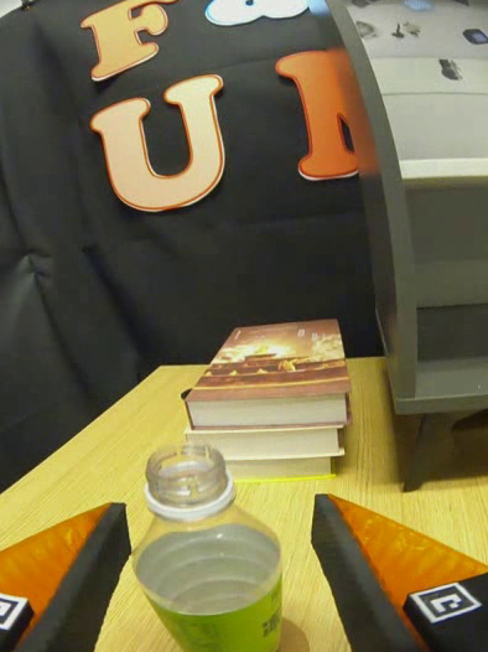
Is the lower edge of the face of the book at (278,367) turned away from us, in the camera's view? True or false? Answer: false
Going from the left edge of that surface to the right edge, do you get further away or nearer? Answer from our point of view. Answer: nearer
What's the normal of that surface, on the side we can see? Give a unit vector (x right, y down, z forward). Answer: x=-0.15, y=-0.95, z=-0.28
